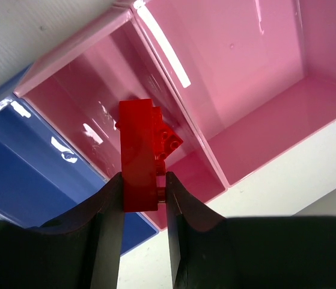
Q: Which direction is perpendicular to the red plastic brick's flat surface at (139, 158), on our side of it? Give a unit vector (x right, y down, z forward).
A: x=-0.01, y=-0.10, z=-1.00
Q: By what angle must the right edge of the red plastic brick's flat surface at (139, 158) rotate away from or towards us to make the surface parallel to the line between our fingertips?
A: Turn it 3 degrees away from us
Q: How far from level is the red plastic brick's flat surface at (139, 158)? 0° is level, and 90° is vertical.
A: 43 degrees
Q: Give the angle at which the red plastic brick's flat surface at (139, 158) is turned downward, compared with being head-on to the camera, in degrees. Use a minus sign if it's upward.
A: -2
